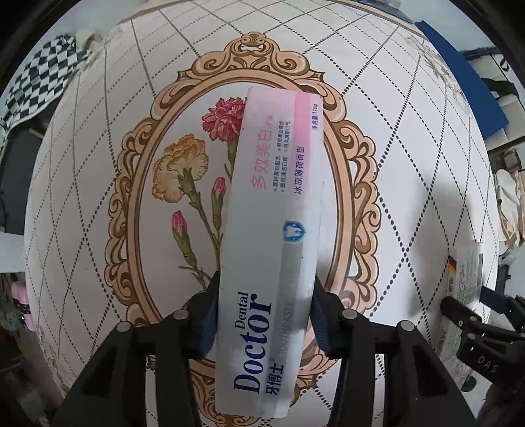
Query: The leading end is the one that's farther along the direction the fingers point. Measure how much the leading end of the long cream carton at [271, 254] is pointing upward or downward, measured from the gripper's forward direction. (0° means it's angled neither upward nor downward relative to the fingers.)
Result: upward by 70 degrees
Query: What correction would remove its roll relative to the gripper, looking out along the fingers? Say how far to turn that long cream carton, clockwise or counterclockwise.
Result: turn it counterclockwise by 6 degrees
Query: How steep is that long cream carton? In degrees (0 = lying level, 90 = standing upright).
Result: 1 degree
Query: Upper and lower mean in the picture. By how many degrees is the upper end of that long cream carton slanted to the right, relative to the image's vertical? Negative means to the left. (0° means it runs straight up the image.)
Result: 6
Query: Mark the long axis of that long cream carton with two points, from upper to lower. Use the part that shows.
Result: [286, 87] and [251, 417]
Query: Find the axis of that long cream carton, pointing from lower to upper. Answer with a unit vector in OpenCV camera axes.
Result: x=0.10, y=-0.99, z=0.12
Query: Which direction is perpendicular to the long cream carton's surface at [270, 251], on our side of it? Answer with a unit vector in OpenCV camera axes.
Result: x=-0.02, y=-0.13, z=-0.99
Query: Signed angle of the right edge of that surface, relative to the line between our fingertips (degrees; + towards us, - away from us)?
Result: 1
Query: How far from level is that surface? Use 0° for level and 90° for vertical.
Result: 3 degrees
